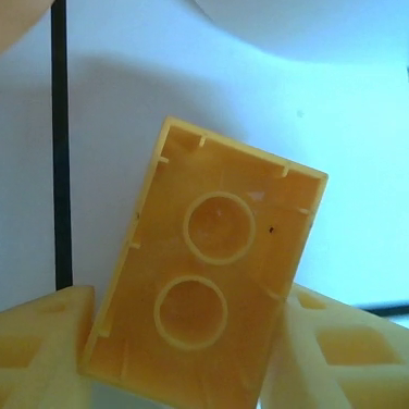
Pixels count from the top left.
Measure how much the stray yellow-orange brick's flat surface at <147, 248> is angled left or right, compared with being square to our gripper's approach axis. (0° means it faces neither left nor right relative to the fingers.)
1 degree right
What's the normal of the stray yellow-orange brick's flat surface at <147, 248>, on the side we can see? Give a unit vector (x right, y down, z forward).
x=0.09, y=0.04, z=-0.99
